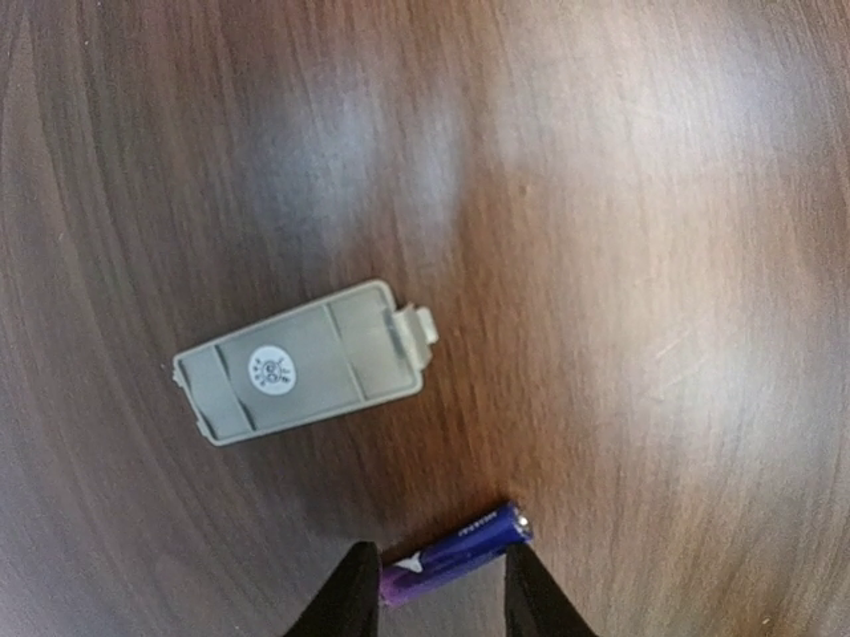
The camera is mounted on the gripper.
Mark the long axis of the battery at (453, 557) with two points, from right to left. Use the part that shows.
(526, 517) and (377, 593)
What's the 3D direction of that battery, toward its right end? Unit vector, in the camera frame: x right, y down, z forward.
x=0.78, y=-0.59, z=-0.20
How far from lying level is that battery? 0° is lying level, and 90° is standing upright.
1°
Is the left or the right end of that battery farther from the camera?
the left end
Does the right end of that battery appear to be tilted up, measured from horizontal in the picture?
yes
